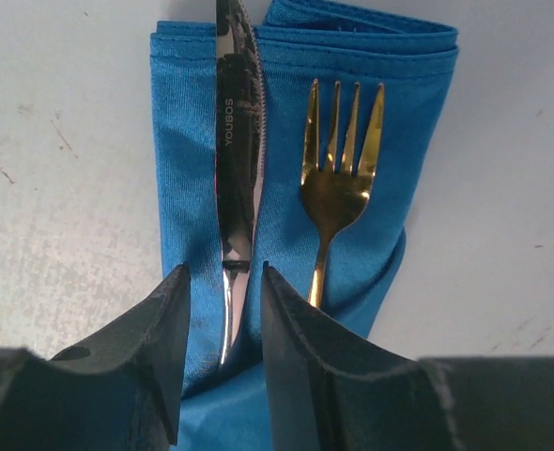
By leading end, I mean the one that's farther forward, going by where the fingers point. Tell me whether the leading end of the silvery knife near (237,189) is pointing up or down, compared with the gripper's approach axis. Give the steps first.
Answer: Ends: upper (241,0); lower (233,366)
Axis, lower to upper (right, down, forward): x=0.07, y=-0.85, z=-0.52
Fingers: x=-0.08, y=-0.78, z=0.62
Result: up
